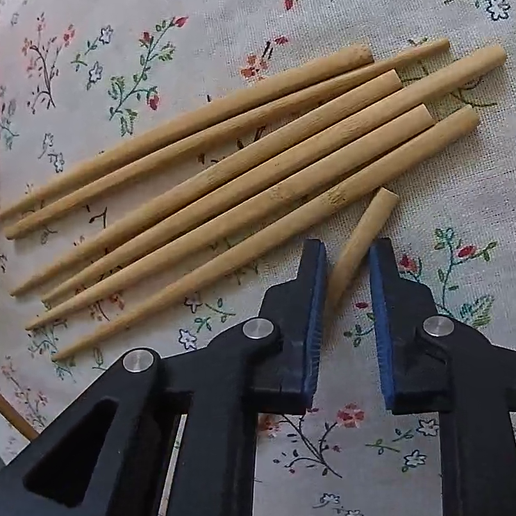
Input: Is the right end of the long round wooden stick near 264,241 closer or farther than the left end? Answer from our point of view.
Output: Closer
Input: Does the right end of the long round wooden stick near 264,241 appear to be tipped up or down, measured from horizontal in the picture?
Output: Up
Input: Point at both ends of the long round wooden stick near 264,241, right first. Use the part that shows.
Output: 476,112 and 52,359
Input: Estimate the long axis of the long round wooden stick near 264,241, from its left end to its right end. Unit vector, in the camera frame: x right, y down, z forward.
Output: x=0.78, y=-0.45, z=-0.45
